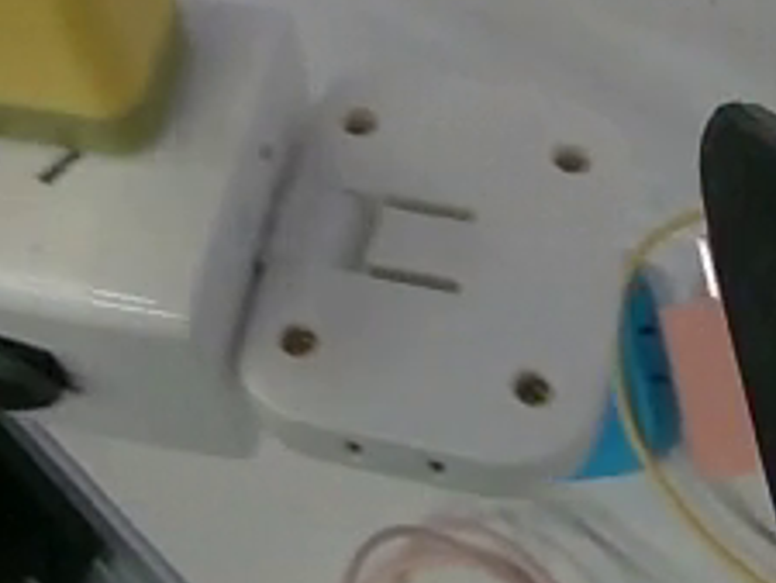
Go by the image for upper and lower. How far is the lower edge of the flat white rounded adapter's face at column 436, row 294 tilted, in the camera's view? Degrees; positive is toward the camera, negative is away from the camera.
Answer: 23
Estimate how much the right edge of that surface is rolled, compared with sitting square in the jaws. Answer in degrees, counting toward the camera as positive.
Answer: 7
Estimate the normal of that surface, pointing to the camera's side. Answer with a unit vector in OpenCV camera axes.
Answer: [-0.09, -0.40, -0.91]
